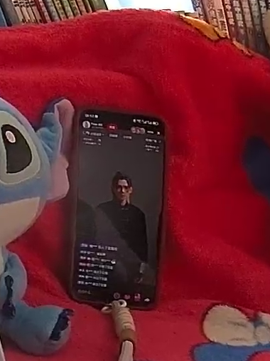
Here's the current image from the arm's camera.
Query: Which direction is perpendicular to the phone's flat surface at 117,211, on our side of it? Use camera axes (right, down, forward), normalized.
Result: (0.14, -0.06, -0.99)
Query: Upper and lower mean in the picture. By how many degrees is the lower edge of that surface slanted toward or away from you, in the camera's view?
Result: 0°
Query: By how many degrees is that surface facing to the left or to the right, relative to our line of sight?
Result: right by 6°
